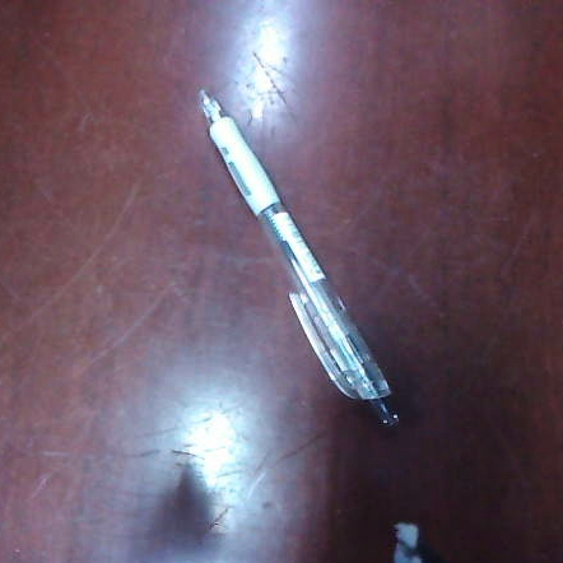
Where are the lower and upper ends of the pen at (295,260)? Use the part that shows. (386,428) and (203,90)
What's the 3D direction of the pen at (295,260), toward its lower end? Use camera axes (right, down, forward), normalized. [0.46, 0.86, -0.22]
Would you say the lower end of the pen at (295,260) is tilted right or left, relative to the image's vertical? right
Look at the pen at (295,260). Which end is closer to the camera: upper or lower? the lower end
